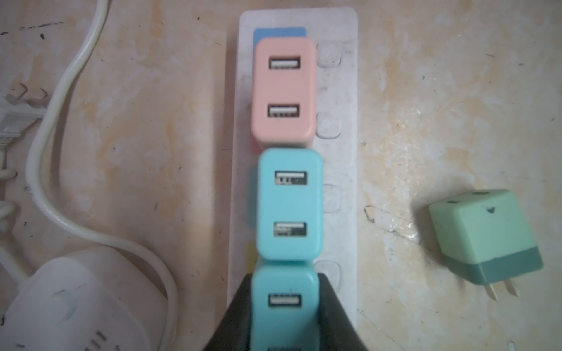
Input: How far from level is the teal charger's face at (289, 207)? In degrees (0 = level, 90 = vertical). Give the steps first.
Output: Normal (right, down, forward): [0.00, -0.06, -1.00]
Up: [-0.09, -0.05, -0.99]
Result: 5°
